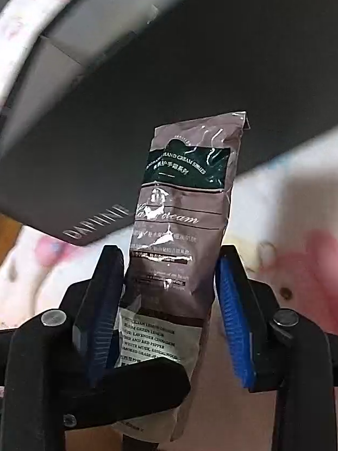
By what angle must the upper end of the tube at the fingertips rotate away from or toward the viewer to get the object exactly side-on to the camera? Turn it 1° toward the viewer
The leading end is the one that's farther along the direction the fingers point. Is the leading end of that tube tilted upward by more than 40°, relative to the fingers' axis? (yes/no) Yes
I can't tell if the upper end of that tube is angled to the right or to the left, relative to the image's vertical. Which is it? Right
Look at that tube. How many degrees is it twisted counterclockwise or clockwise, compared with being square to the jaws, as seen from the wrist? 12° CW
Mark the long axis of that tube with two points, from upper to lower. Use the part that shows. (x=201, y=103) and (x=148, y=374)
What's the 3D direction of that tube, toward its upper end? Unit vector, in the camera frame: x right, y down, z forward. (0.19, -0.98, 0.05)
